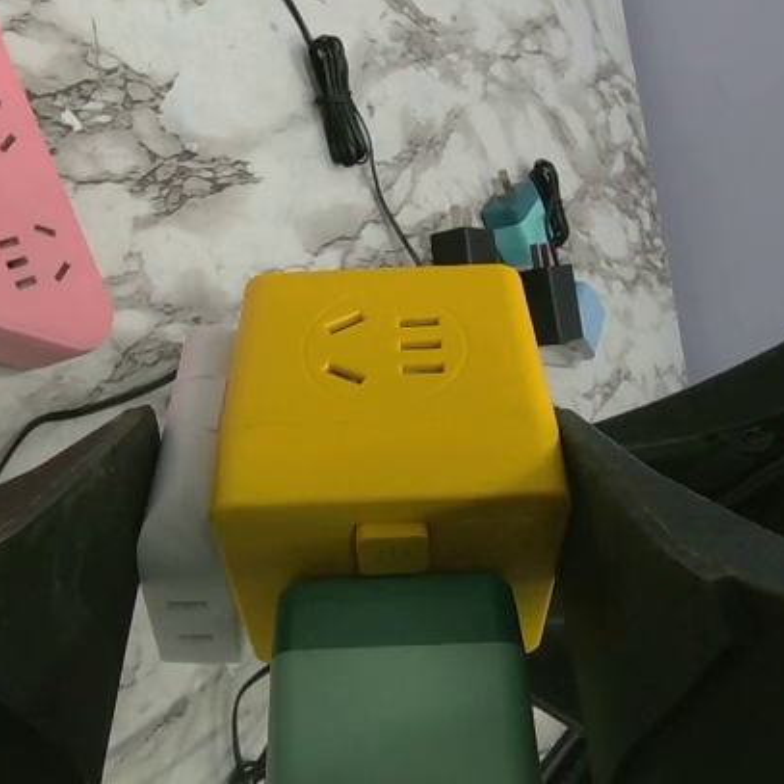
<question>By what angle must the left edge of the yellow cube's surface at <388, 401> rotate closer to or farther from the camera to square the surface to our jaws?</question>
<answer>turn it closer to the camera by 1 deg</answer>
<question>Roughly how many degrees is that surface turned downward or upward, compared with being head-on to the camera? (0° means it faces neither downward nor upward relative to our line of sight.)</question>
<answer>upward by 41 deg</answer>
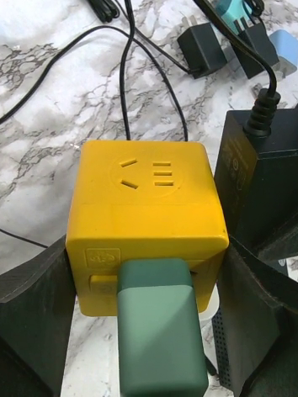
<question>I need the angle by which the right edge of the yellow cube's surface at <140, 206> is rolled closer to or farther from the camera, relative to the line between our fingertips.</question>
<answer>farther from the camera by 5 deg</answer>
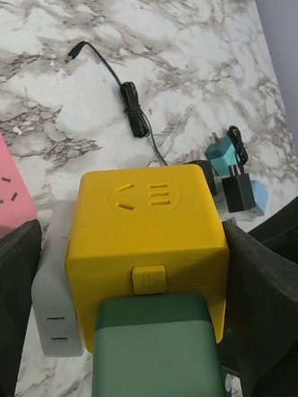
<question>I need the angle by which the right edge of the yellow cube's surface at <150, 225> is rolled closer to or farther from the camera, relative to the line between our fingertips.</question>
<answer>closer to the camera by 1 deg</answer>
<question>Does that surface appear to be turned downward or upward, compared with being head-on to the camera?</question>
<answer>upward</answer>
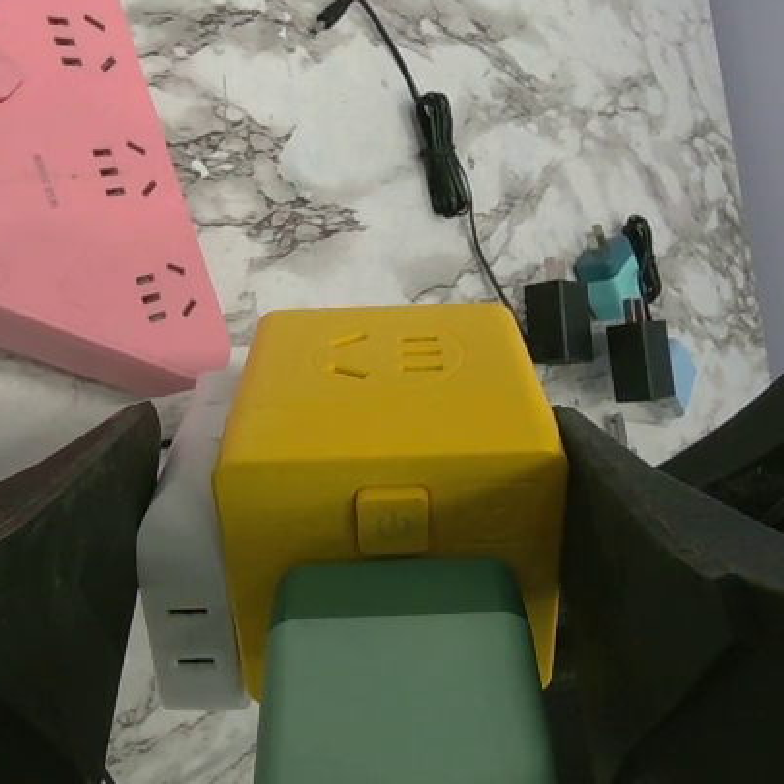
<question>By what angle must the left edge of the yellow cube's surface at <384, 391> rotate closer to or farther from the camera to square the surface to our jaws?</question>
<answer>0 deg</answer>
